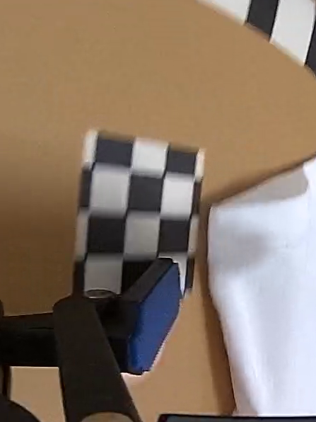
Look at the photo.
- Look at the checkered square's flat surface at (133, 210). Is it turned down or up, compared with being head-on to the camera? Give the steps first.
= Normal (right, down, forward): (0.65, 0.13, -0.75)
Result: Down
